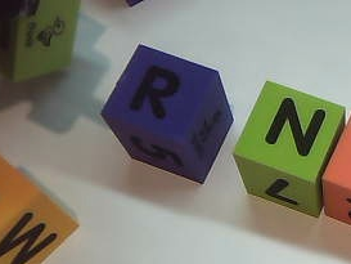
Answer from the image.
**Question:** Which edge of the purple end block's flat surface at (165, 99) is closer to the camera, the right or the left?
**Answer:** The right edge.

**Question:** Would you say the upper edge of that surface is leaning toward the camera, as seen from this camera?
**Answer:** No.

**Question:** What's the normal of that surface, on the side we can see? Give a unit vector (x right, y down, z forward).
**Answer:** [-0.24, -0.50, -0.83]

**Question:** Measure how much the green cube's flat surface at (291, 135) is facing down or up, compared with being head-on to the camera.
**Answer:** Up by 31°.

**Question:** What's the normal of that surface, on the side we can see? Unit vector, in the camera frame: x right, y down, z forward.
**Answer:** [-0.24, -0.50, -0.83]

